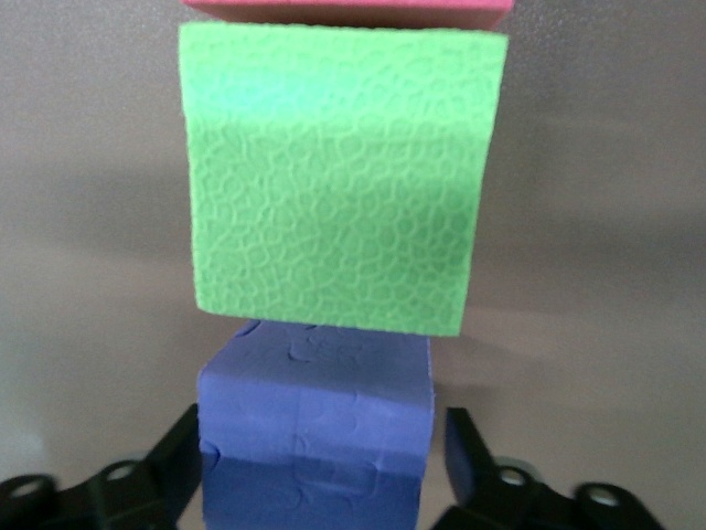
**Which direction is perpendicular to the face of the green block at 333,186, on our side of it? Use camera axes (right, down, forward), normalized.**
[-0.13, 0.34, -0.93]

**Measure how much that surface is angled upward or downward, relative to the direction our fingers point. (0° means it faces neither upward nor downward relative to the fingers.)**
16° down

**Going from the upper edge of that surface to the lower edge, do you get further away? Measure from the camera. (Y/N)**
Y

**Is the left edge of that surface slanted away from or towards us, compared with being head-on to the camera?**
away

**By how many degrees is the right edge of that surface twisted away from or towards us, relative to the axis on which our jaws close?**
7° towards

